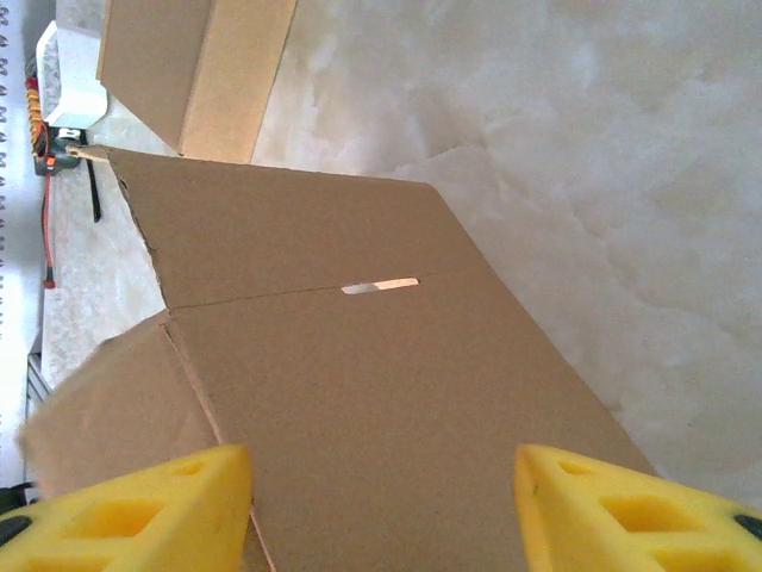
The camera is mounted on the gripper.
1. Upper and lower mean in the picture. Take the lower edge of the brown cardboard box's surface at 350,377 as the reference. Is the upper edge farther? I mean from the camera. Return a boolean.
True
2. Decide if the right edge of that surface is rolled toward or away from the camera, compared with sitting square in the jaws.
Away
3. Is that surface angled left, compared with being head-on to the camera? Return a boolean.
False
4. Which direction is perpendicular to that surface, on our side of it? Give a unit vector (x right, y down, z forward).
x=0.50, y=-0.63, z=-0.60
